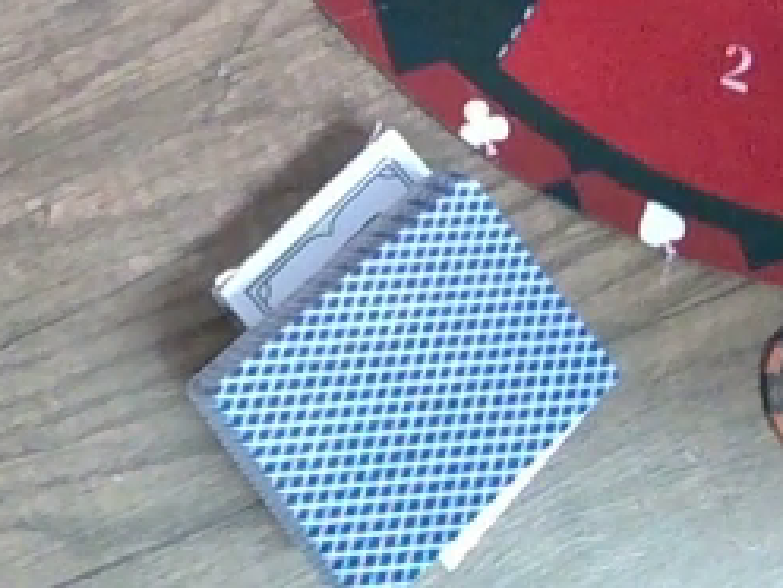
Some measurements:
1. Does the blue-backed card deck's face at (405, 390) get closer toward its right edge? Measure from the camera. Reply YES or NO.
NO
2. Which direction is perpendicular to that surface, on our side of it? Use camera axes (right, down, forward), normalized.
[0.27, 0.01, -0.96]
